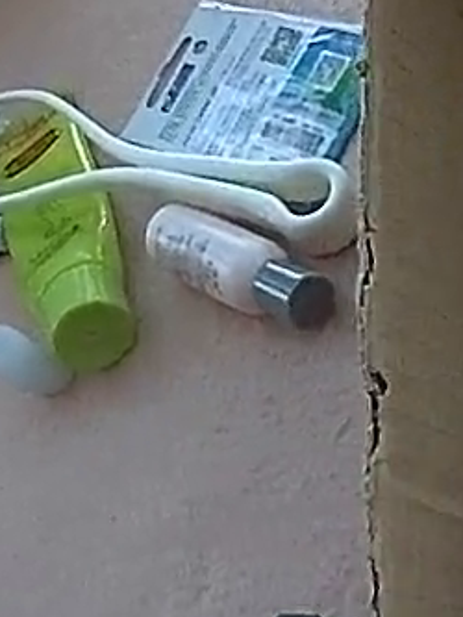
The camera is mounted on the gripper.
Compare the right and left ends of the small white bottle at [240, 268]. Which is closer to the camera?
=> Right.
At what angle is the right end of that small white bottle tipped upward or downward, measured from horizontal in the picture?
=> 28 degrees down.
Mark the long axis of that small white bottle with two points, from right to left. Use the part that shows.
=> [331, 316] and [150, 221]
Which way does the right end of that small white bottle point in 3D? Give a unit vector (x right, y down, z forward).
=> x=0.61, y=0.34, z=-0.71
